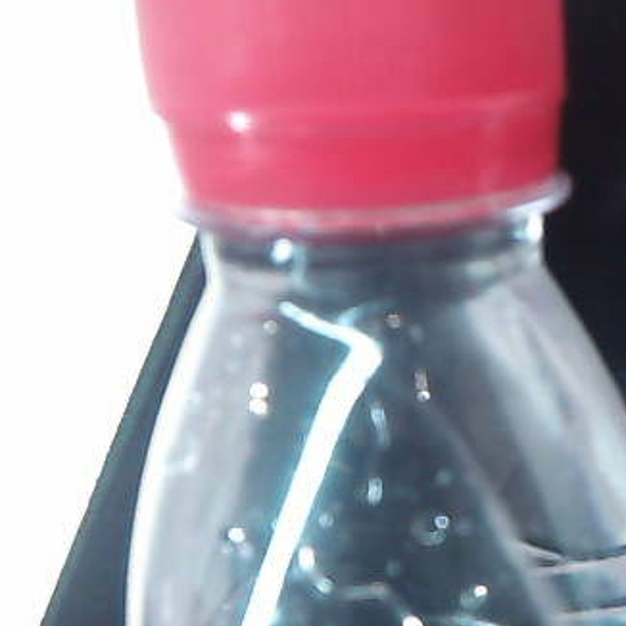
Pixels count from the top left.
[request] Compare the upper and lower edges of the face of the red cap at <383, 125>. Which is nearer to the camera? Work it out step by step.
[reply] Normal (right, down, forward): x=-0.48, y=0.35, z=-0.81
Result: the upper edge
